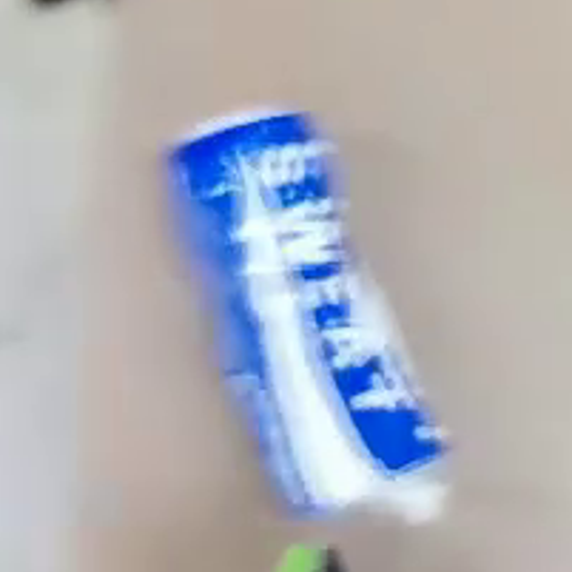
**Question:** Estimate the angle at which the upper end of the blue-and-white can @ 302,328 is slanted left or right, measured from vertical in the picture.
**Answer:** 20° left

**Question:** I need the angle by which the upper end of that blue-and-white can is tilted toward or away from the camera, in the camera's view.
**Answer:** 12° away from the camera

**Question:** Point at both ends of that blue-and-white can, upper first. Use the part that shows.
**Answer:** 229,117 and 384,536

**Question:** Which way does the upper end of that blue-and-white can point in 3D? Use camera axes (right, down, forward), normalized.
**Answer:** x=-0.33, y=-0.91, z=0.24

